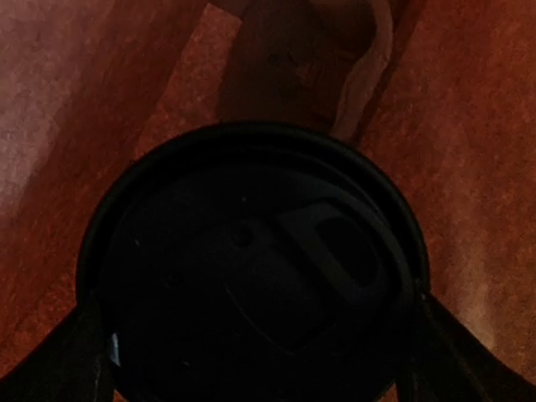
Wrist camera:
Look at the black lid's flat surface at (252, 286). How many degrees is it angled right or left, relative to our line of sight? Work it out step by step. Normal (right, down, forward): x=-0.01, y=0.01, z=-1.00
Result: Left by 2°.
